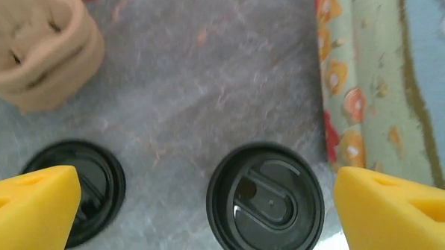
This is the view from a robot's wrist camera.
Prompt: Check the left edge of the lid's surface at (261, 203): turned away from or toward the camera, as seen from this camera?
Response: toward

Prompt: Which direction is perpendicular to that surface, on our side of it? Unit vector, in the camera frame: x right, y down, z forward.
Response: x=0.13, y=-0.18, z=-0.97

